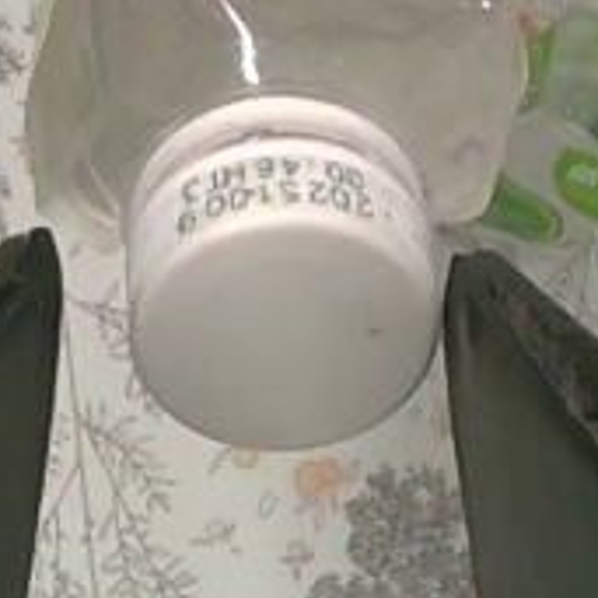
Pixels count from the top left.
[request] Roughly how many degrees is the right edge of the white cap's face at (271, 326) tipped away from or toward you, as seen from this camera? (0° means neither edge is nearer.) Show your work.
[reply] Normal (right, down, forward): (0.04, 0.66, -0.75)
Result: 2 degrees away from me
